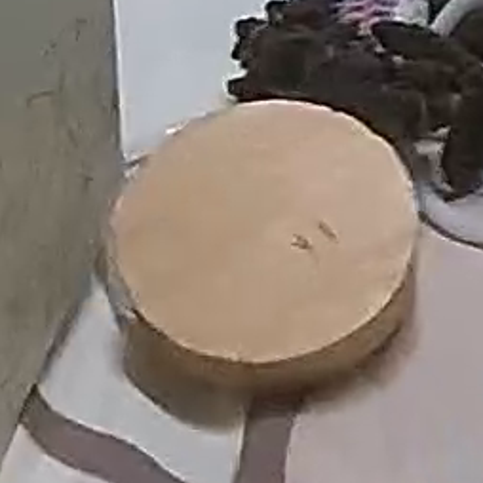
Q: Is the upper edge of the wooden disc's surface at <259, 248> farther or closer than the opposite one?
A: farther
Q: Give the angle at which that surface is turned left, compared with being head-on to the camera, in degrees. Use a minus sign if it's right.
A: 7
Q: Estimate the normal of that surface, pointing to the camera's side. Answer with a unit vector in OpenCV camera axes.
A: x=-0.12, y=-0.54, z=-0.83
